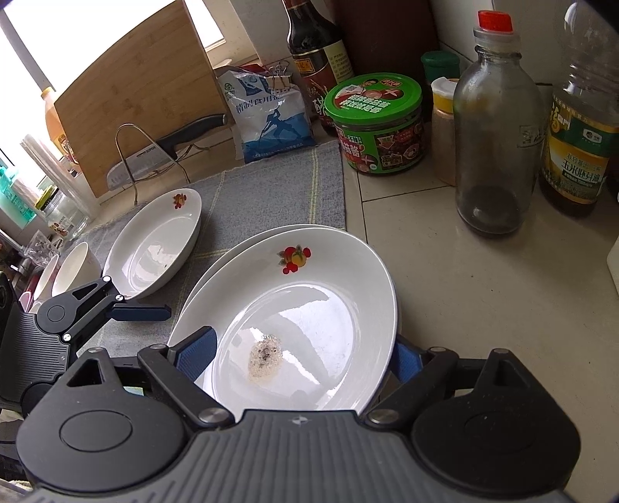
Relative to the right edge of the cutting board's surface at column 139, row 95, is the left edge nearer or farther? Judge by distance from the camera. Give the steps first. Normal (right, down, forward): x=-0.08, y=0.54, z=-0.84
Result: Farther
